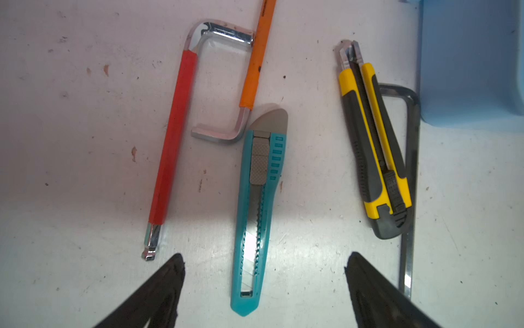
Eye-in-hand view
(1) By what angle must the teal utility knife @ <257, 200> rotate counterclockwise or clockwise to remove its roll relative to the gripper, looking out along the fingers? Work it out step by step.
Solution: Ends: upper <268, 106>; lower <242, 316>
Axis, lower to upper (right, down, forward): (0.13, -0.99, -0.09)
Fingers: (0.00, -0.46, 0.89)
Result: Turn it counterclockwise by 8 deg
